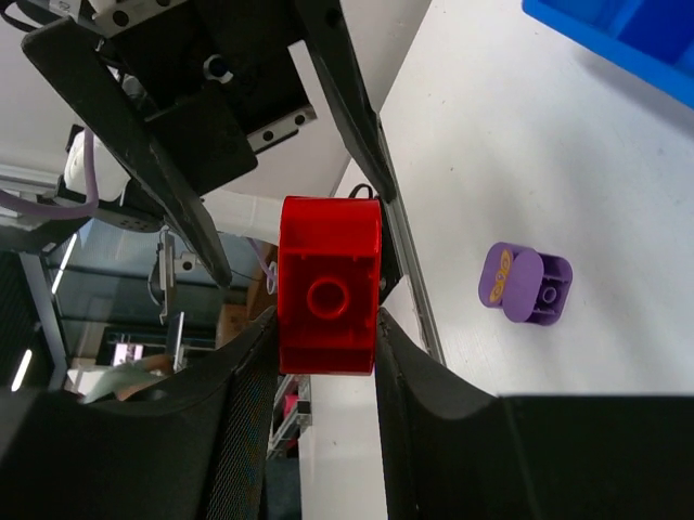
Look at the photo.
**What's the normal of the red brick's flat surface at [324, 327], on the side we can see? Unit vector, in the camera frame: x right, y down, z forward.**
(0.03, 0.17, -0.99)

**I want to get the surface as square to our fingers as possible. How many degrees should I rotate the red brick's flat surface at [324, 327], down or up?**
Turn it down by 40°.

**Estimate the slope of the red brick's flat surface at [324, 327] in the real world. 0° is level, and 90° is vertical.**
74°.

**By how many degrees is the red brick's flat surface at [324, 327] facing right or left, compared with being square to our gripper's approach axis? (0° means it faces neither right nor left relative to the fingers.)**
Right by 2°.

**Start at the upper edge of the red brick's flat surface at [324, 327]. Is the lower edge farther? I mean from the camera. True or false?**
True.

